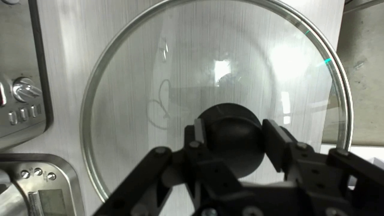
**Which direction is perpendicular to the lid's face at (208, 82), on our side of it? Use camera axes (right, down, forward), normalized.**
x=-0.11, y=0.22, z=-0.97

